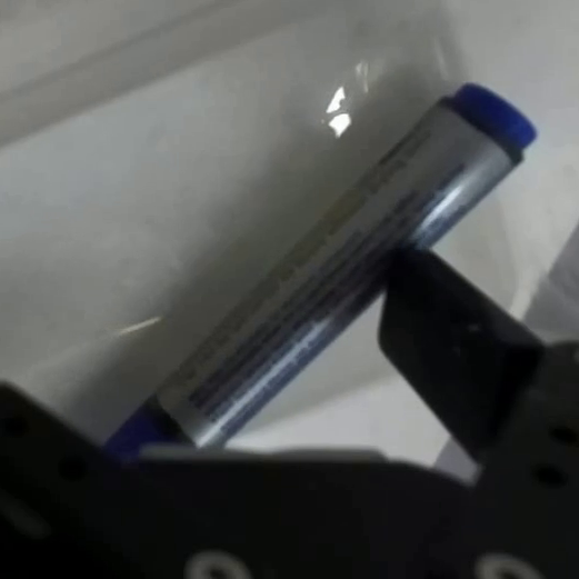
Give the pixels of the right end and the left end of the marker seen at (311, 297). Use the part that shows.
(509, 103) and (129, 474)
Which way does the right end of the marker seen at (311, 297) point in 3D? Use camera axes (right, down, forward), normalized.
[0.67, -0.70, -0.25]
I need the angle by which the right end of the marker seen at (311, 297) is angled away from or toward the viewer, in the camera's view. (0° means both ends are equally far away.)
15 degrees toward the viewer
